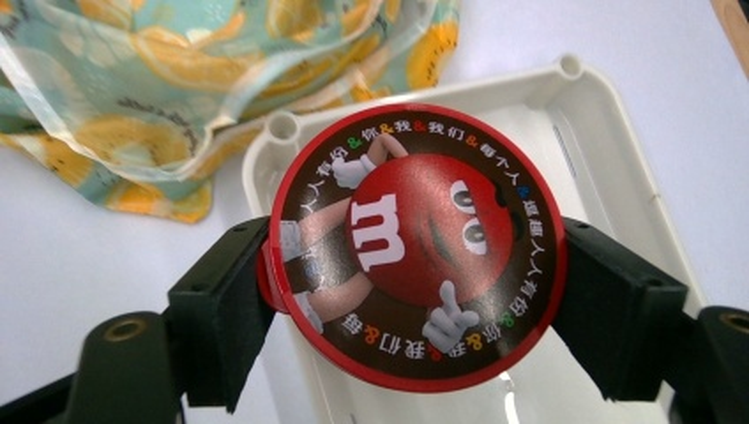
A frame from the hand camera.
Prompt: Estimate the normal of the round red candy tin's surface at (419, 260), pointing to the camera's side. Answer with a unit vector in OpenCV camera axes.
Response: (0.08, -0.28, -0.96)

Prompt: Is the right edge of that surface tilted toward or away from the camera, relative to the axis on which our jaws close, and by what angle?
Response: away from the camera by 4 deg

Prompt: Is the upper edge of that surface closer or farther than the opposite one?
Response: farther

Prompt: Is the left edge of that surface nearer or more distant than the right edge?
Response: nearer

